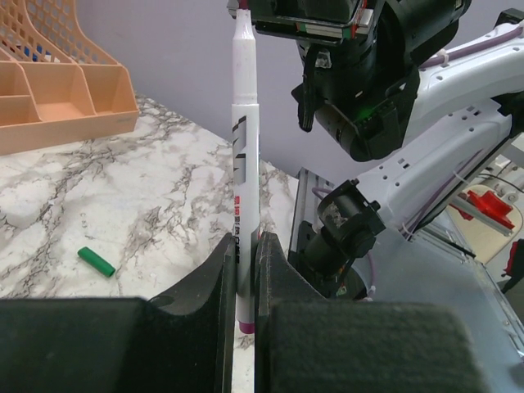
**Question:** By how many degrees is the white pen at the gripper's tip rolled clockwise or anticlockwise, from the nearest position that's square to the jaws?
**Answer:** Clockwise by 1°.

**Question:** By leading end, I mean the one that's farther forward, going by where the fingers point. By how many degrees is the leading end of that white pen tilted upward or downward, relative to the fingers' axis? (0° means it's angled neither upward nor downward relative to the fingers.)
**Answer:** Up by 55°.

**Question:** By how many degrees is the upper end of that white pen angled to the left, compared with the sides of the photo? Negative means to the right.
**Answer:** 0

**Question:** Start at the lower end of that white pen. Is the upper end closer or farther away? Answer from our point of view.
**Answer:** Closer.

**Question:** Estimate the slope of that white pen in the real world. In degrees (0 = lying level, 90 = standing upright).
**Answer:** 57°.

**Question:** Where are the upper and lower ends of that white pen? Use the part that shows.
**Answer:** 246,0 and 246,333

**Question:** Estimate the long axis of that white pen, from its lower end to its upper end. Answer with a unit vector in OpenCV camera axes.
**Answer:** (0.01, -0.97, -0.24)

